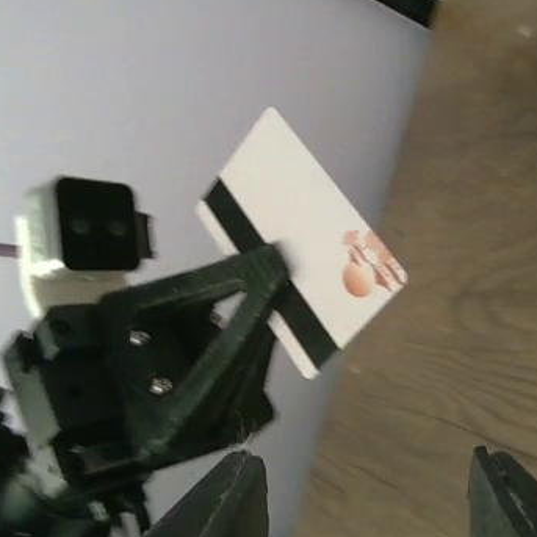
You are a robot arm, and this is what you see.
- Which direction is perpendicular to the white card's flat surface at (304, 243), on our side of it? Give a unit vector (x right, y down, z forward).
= x=-0.68, y=0.02, z=-0.73
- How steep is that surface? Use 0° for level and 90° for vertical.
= 37°
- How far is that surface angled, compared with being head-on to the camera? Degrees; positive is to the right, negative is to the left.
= -40
